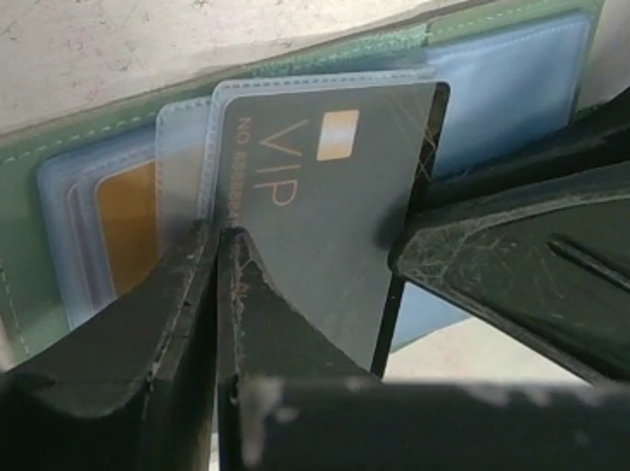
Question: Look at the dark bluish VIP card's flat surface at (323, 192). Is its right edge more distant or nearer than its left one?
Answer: More distant.

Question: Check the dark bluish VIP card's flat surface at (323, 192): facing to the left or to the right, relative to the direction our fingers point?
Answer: Right.

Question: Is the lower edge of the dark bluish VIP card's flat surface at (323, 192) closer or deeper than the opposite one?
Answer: Deeper.

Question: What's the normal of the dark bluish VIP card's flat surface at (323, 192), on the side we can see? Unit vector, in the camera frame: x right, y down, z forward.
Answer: x=0.51, y=0.47, z=-0.72

